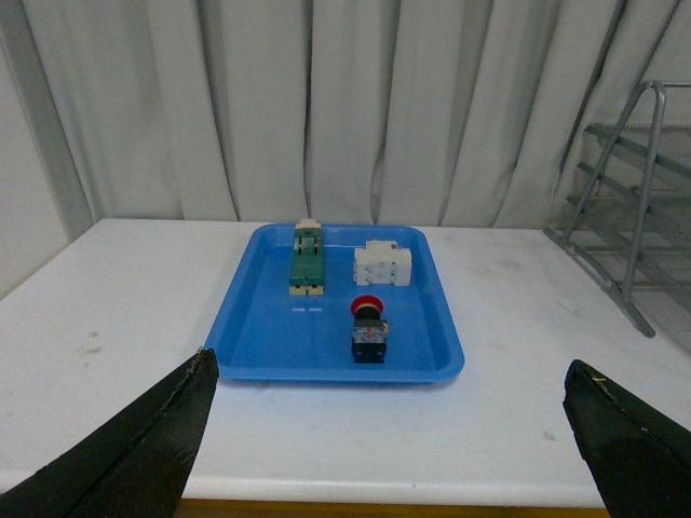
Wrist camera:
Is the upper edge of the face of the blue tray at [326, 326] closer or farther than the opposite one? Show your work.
Normal (right, down, forward): [0.01, -0.86, -0.51]
Result: Farther

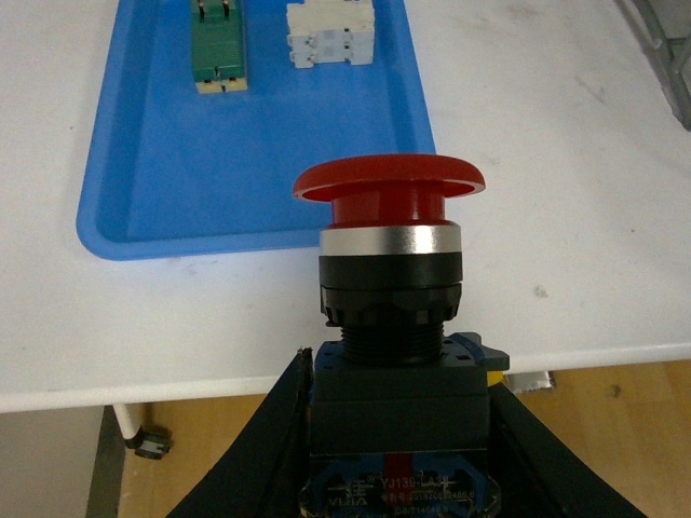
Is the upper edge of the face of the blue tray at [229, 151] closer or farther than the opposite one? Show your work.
Normal (right, down, forward): [0.00, -0.41, -0.91]
Result: Farther

